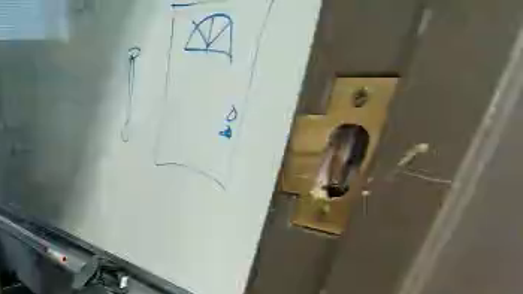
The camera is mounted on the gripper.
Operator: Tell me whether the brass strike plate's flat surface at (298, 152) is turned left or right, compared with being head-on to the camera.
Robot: Left
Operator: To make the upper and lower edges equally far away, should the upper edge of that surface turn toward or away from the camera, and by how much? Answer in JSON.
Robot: {"turn": "toward", "degrees": 2}
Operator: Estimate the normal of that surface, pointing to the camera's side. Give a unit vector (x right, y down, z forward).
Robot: x=-0.67, y=-0.03, z=-0.74
